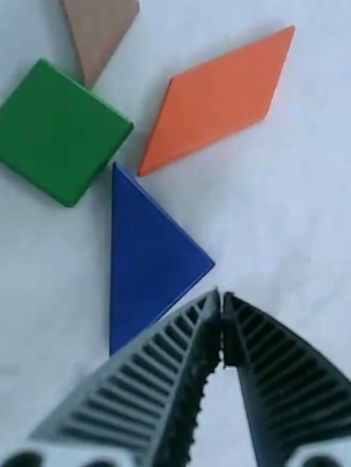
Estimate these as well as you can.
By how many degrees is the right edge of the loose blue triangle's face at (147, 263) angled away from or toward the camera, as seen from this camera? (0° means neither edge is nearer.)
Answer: 6 deg toward
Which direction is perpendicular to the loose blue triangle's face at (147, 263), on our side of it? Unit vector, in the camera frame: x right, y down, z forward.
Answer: (-0.05, -0.01, -1.00)
